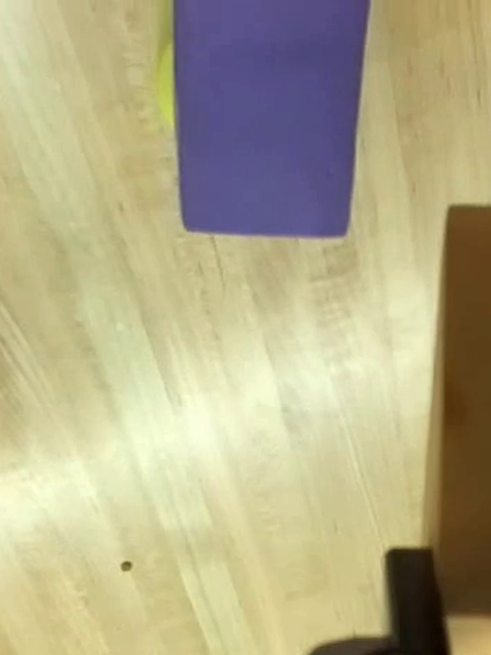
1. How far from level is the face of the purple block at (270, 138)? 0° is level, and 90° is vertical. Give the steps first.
Normal (right, down, forward): x=0.05, y=0.48, z=-0.88
Up: x=0.04, y=0.45, z=-0.89
Result: 2 degrees.
